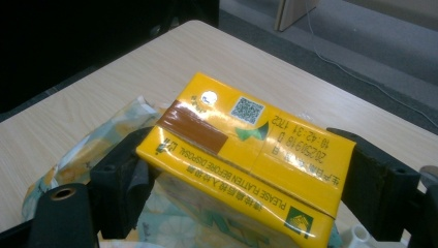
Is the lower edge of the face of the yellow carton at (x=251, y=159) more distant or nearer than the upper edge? nearer
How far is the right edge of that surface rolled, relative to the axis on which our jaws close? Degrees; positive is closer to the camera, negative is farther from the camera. -1
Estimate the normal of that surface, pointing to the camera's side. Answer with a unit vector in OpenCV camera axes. (0.03, -0.48, -0.88)
